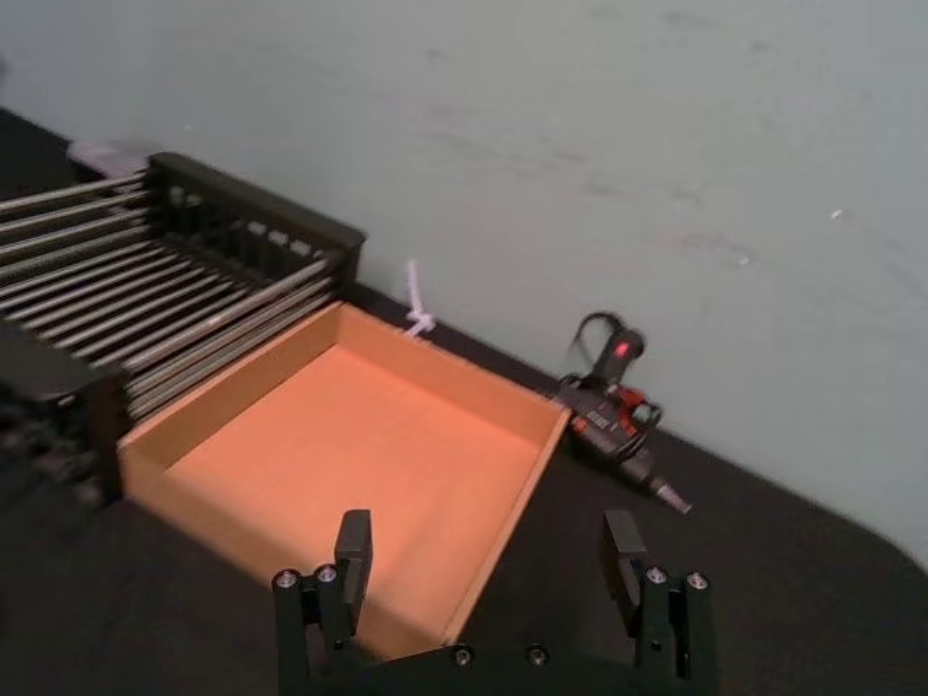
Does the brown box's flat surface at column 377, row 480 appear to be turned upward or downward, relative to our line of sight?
Up
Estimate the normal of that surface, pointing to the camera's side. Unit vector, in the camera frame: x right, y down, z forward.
x=0.23, y=-0.81, z=-0.55
